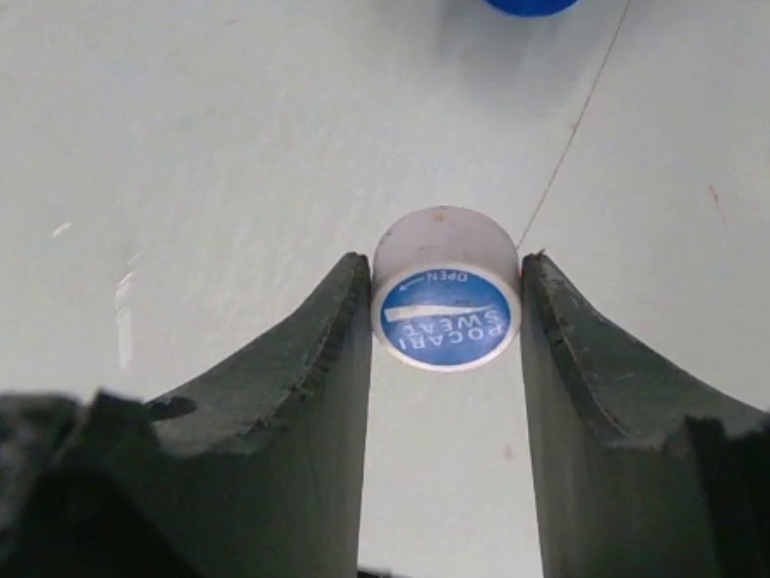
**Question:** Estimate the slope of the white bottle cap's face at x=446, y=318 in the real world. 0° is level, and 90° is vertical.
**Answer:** 6°

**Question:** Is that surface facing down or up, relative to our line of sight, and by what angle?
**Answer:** down by 39°

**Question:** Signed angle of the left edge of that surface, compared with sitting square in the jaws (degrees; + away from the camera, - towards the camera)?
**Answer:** -5

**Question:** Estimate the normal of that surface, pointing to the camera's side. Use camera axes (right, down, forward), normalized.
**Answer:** [0.00, 0.60, -0.80]

